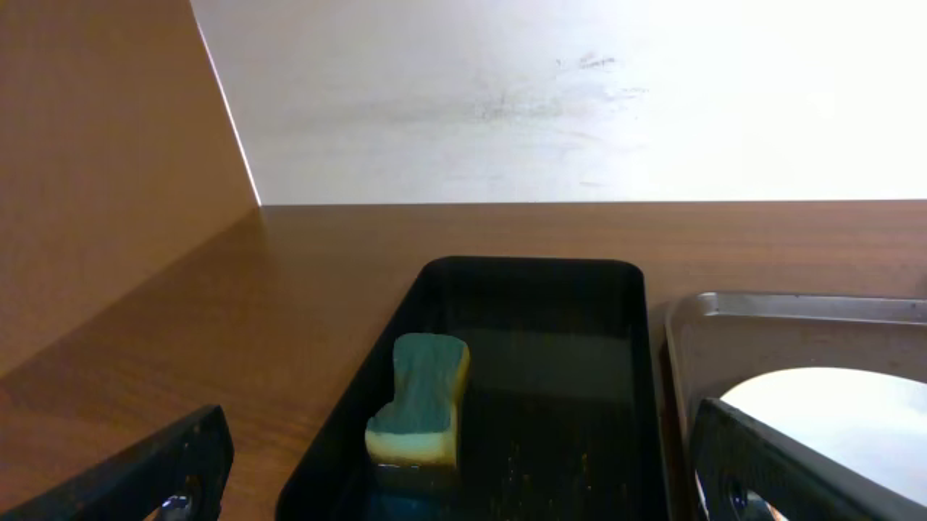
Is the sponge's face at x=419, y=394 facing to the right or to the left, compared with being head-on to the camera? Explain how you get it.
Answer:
Normal (right, down, forward): [-0.09, -0.83, -0.55]
Result: To the left
